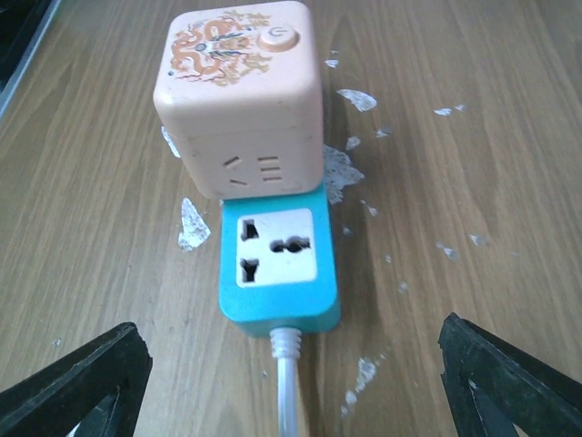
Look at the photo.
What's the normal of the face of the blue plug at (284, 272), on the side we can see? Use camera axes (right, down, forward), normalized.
(-0.14, -0.47, -0.87)
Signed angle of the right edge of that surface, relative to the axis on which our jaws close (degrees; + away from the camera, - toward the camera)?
-7
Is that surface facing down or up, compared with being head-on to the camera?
Up.
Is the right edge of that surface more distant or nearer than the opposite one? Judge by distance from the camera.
Nearer.
